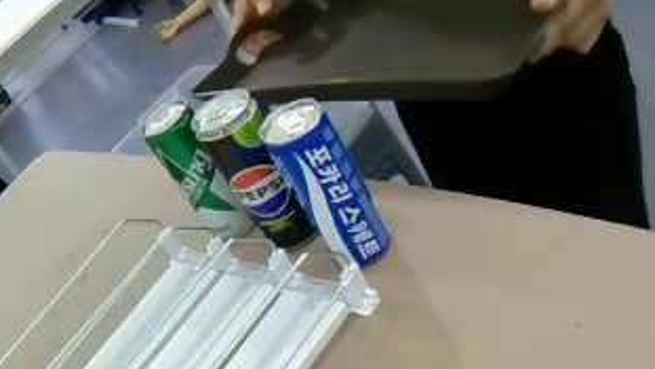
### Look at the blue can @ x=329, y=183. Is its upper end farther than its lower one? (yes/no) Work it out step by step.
Ends: upper x=280, y=105; lower x=376, y=262
Axis, lower to upper (right, down, forward): x=-0.47, y=-0.76, z=-0.44
Result: no

